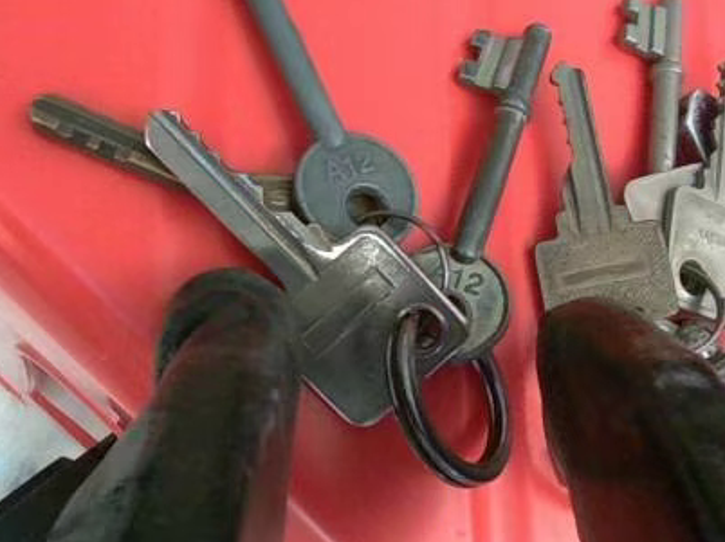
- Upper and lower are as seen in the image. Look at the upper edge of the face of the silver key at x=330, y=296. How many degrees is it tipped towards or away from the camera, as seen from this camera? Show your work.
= Normal (right, down, forward): [0.28, -0.11, -0.96]
Result: Away by 4°
